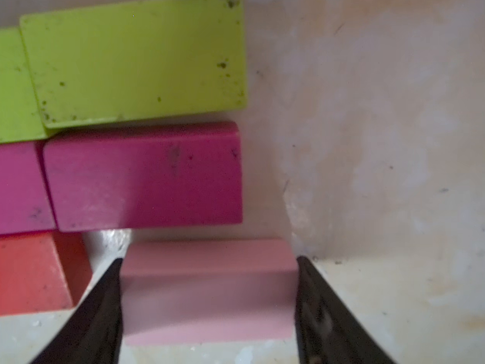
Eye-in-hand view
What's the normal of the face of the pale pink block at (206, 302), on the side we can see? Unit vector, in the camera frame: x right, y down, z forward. x=0.17, y=0.41, z=-0.90
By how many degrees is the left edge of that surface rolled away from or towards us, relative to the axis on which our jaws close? towards by 2 degrees
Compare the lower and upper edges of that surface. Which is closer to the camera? upper
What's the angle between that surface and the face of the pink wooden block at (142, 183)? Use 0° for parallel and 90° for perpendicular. 3 degrees
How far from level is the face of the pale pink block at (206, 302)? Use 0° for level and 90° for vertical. 3 degrees
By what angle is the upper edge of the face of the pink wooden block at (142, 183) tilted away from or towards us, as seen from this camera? towards by 26 degrees
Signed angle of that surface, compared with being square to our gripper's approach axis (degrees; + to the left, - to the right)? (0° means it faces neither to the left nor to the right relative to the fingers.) 1
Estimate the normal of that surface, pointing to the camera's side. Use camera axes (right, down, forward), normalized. x=0.12, y=0.42, z=-0.90
